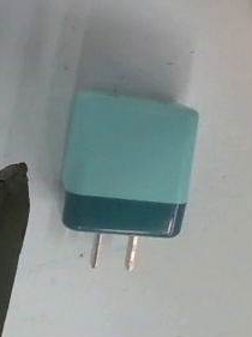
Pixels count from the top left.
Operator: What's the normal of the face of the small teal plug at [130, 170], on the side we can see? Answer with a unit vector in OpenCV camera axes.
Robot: (0.15, 0.19, -0.97)
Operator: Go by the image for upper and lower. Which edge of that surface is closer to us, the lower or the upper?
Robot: Upper.
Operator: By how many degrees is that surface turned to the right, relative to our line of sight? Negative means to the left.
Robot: 9
